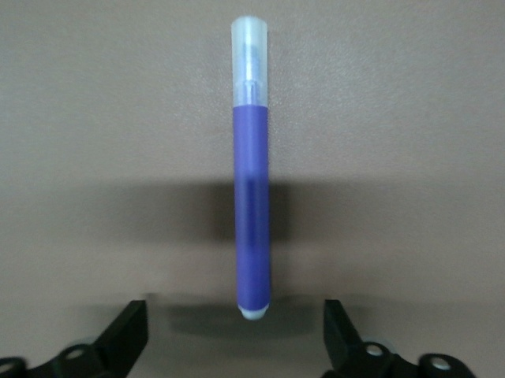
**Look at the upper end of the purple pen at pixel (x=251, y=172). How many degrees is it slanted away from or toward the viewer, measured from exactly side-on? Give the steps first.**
Ends: upper (x=250, y=16); lower (x=251, y=320)
Axis, lower to upper (right, down, forward): (0.00, -1.00, -0.10)
Result: toward the viewer by 3 degrees

